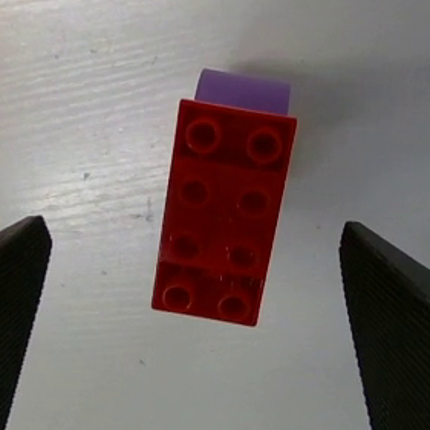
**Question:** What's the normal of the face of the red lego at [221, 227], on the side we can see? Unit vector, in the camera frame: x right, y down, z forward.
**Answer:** [-0.05, 0.43, -0.90]

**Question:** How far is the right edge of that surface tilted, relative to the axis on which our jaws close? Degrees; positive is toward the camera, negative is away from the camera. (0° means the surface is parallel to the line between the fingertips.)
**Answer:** 2

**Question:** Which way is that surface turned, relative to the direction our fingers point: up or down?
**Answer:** up

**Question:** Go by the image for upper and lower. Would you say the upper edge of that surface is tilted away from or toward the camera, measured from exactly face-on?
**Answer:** toward the camera

